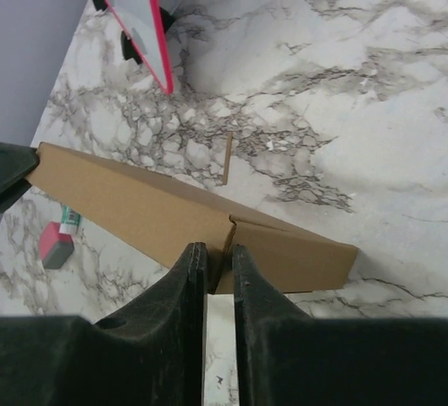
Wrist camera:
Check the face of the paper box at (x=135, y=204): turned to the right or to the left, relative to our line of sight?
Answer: Left
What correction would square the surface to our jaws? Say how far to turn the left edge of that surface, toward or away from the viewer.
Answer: Turn it 36 degrees toward the viewer
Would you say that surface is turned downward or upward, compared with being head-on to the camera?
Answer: Up
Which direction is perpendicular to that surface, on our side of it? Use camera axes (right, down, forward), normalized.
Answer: x=-0.61, y=-0.18, z=-0.77
